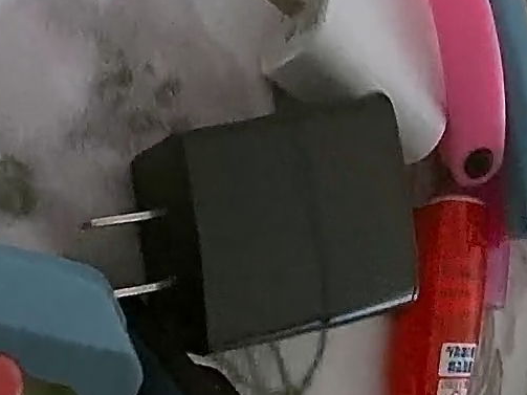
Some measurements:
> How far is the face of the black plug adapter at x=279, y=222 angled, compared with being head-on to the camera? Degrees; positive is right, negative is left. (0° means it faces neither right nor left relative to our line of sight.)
31
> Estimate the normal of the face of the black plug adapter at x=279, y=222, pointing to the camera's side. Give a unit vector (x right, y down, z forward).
(0.49, -0.14, -0.86)
